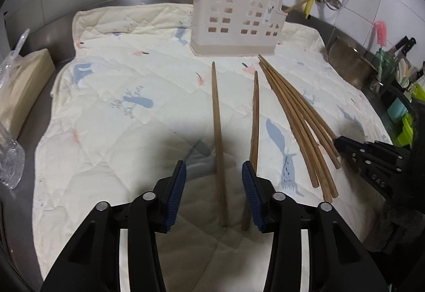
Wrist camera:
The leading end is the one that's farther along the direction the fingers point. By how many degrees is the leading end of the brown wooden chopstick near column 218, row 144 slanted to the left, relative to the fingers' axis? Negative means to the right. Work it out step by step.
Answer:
Ends: upper column 212, row 61; lower column 224, row 226
Axis, lower to upper (right, down, forward): (-0.04, -0.85, 0.52)
Fingers: (0.00, -0.39, 0.92)
Result: 3
